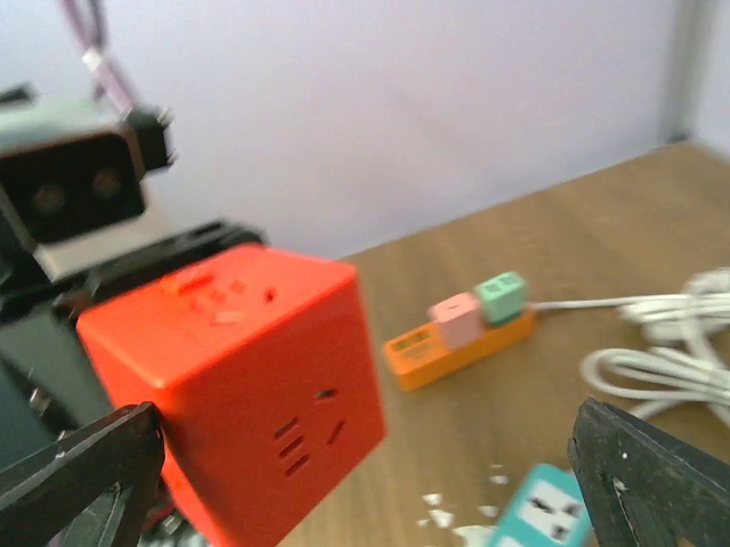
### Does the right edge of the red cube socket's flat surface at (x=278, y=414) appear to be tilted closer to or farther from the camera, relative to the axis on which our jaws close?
Farther from the camera

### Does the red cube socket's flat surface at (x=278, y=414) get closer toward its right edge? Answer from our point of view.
No

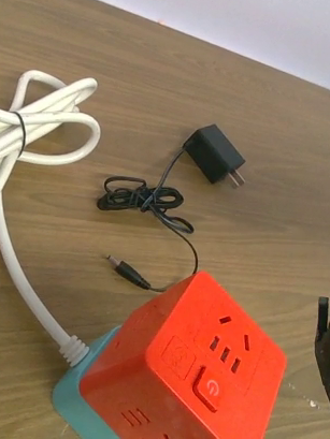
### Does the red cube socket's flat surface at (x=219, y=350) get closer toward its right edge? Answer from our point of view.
No

